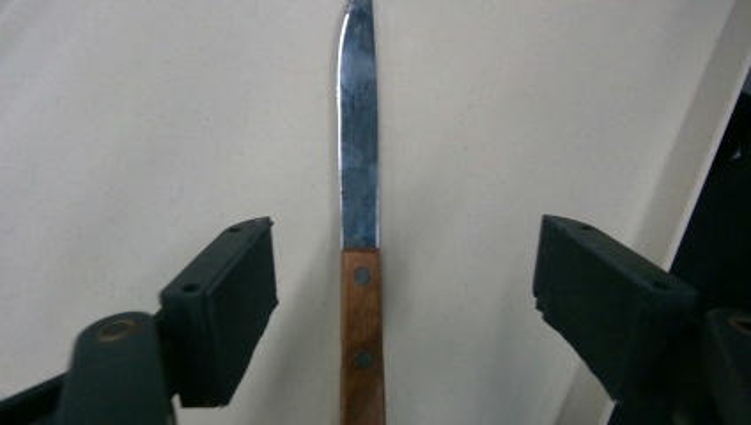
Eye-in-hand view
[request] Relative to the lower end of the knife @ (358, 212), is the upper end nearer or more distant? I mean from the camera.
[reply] more distant
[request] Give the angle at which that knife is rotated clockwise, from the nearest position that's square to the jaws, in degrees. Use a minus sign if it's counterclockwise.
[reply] -1
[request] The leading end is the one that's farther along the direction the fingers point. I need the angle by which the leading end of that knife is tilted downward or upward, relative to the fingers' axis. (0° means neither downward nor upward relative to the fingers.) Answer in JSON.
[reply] {"direction": "up", "degrees": 63}
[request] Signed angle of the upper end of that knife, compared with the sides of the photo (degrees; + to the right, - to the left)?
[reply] 0
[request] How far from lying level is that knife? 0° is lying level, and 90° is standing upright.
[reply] 1°
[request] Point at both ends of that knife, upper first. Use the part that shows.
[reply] (357, 0) and (360, 424)
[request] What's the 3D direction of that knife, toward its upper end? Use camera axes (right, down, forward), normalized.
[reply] (-0.01, -0.99, 0.15)
